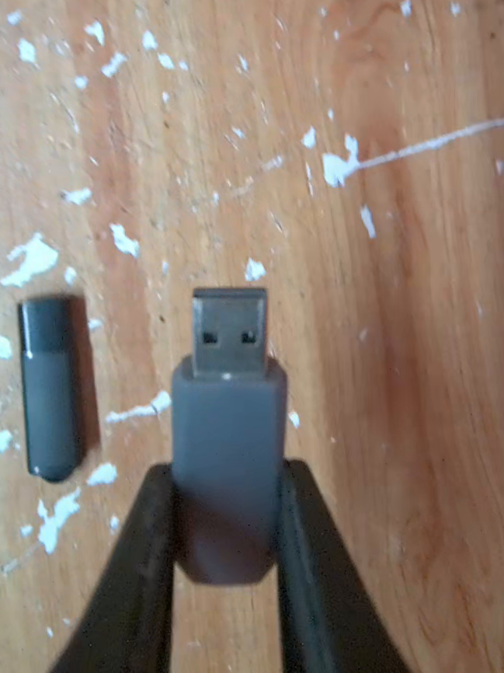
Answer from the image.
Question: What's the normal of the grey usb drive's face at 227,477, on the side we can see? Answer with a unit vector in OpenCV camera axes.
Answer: [0.08, 0.41, -0.91]

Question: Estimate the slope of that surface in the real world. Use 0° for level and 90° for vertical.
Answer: 10°

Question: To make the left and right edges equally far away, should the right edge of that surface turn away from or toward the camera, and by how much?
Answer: turn it toward the camera by 3°

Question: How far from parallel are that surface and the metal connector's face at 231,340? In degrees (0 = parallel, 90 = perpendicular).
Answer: 3°

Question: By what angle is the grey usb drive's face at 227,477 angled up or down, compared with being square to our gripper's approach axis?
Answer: up by 16°

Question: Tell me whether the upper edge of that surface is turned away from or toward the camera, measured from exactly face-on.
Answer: toward

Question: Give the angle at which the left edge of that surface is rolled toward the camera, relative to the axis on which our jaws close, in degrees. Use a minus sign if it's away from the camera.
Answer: 3

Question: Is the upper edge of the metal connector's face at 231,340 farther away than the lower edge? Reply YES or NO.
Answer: NO

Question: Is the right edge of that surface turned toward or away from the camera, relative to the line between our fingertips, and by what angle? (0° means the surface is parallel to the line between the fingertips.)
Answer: away by 3°

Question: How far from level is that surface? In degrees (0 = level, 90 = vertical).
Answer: 7°

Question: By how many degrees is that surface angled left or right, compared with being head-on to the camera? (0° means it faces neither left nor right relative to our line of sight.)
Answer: right by 3°

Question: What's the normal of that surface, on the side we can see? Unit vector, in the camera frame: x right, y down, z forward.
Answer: [0.09, 0.36, -0.93]

